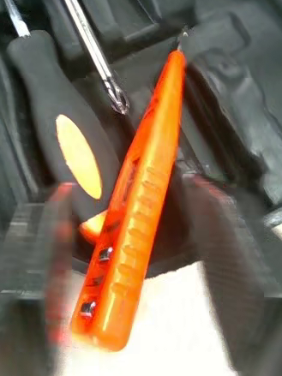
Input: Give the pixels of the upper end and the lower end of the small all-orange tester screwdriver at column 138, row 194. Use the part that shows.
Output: column 182, row 47 and column 94, row 344
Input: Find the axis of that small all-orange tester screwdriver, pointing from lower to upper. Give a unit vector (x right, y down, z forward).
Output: x=0.27, y=-0.91, z=0.31
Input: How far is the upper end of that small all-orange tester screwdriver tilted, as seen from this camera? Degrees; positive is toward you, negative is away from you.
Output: -20
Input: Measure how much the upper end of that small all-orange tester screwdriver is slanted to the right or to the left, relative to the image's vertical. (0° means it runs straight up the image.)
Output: right by 16°
